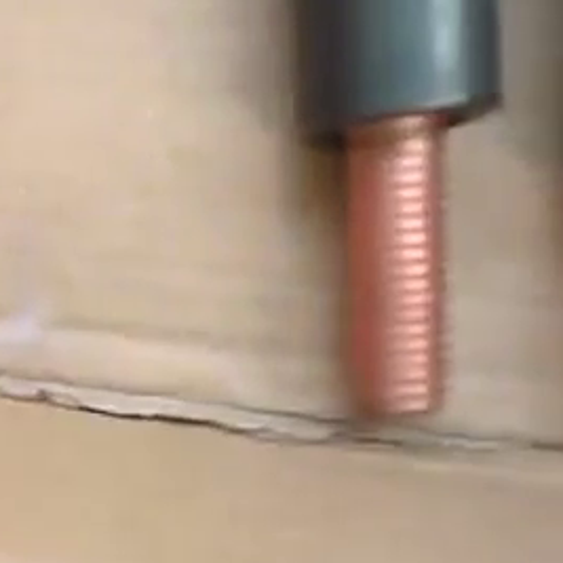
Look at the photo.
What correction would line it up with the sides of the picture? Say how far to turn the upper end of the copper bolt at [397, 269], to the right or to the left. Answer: Turn it 1° left
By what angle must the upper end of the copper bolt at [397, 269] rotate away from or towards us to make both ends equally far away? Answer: Turn it 1° away from us
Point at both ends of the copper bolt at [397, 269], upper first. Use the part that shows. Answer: [399, 116] and [395, 416]
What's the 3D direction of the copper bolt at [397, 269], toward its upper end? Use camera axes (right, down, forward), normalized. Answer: (-0.03, -1.00, -0.03)
